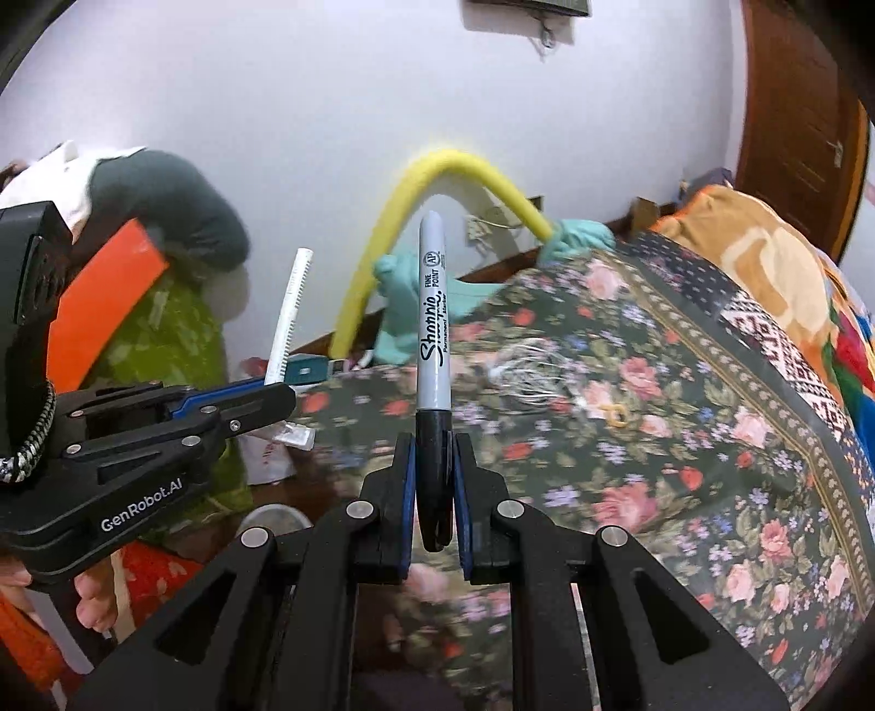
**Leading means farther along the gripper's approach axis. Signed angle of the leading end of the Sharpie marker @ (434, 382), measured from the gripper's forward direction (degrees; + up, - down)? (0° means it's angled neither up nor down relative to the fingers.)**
48

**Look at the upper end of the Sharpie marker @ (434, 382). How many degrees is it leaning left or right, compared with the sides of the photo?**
1° left.

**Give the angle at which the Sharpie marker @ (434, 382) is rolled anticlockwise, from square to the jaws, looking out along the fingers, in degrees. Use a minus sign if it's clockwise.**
0

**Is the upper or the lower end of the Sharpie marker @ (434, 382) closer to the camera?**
The lower end.

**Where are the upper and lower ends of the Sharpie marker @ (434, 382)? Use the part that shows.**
(431, 211) and (435, 551)

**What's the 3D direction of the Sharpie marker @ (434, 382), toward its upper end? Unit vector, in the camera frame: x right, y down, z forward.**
x=-0.02, y=-0.88, z=0.47

